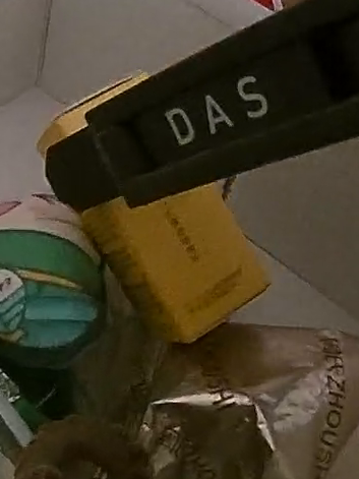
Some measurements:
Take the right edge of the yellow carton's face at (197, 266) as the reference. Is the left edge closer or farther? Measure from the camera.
closer

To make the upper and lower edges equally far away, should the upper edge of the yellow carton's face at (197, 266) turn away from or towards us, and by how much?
turn it 3° away from us

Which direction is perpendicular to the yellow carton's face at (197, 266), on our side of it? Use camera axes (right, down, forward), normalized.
[0.42, 0.01, -0.91]

